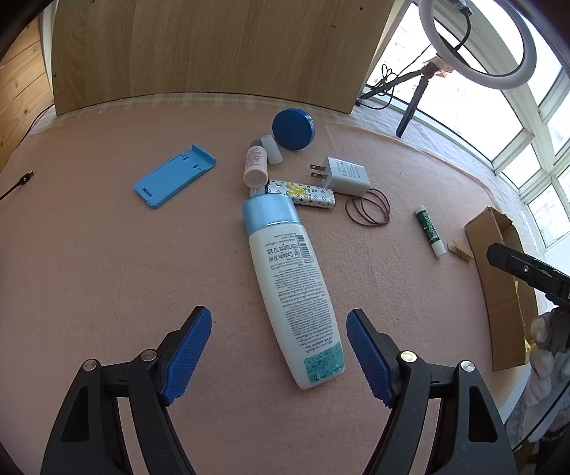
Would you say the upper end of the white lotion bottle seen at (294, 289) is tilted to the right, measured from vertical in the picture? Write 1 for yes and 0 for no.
0
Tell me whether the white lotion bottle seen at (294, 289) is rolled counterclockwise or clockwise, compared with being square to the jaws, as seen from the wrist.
CCW.
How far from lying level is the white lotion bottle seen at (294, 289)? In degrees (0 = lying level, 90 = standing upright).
4 deg.
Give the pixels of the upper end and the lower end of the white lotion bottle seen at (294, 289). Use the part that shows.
(261, 195) and (326, 382)
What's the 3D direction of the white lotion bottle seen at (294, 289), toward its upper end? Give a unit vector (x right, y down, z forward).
[-0.32, -0.89, 0.33]
